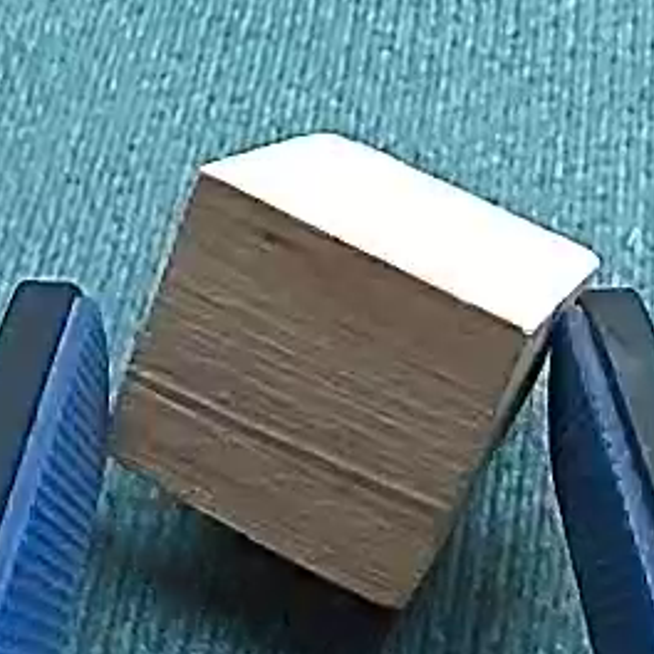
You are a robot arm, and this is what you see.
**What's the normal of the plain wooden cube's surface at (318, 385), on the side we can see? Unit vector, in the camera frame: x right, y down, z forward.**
x=-0.36, y=0.29, z=-0.89

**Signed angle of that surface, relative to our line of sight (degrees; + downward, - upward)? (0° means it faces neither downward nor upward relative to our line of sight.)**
20

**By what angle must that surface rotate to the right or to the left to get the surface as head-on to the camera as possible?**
Turn it right by 23 degrees

